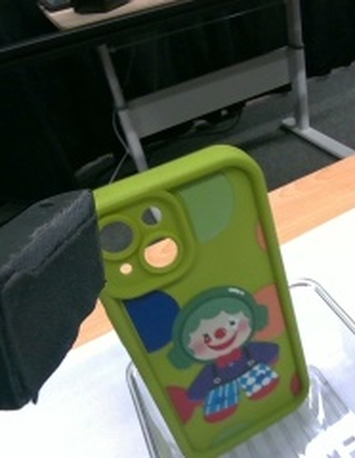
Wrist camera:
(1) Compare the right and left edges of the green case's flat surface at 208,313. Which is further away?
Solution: right
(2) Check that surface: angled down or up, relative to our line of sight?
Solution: down
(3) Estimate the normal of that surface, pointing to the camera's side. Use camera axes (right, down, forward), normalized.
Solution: (0.26, 0.37, -0.89)
